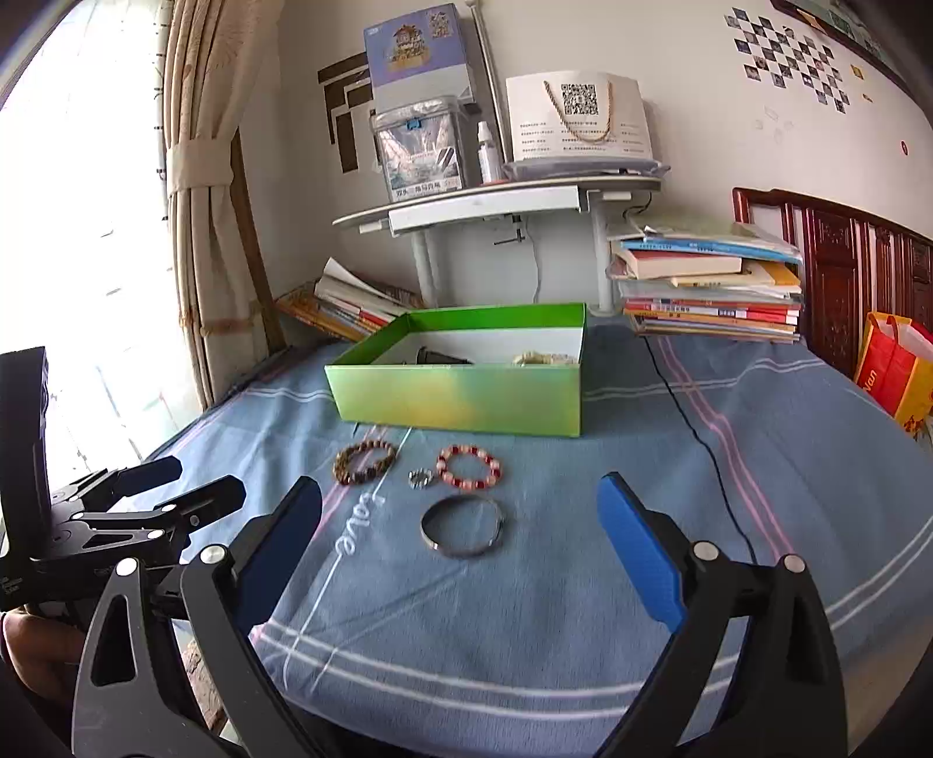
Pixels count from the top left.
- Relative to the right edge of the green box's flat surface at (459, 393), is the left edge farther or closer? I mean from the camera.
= farther
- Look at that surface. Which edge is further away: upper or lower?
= lower
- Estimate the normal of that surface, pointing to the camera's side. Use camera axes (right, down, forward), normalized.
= (-0.33, 0.46, -0.82)
